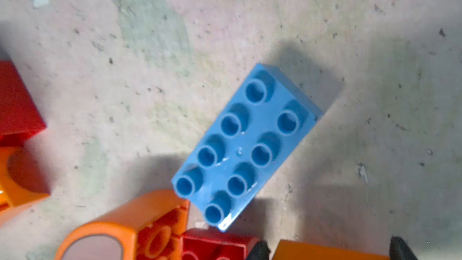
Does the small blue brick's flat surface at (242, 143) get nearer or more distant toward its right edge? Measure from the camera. Nearer.
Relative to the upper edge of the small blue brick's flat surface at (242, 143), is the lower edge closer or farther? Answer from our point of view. Farther.
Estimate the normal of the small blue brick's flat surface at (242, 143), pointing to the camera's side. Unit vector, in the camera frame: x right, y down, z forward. (-0.49, 0.18, -0.85)
